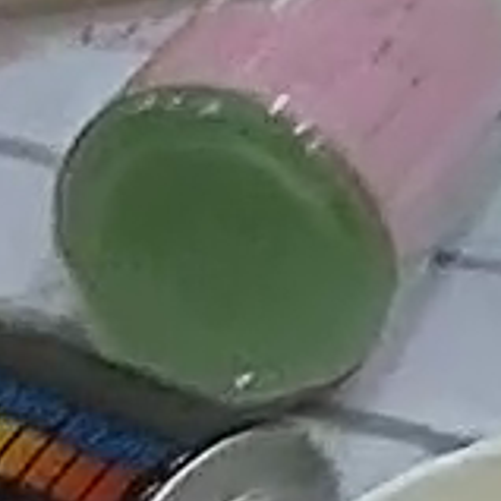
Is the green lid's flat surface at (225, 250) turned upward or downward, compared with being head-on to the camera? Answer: down
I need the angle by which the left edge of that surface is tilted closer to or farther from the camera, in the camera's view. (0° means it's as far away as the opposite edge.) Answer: 23 degrees farther
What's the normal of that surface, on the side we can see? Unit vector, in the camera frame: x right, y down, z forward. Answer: (-0.35, 0.43, -0.83)
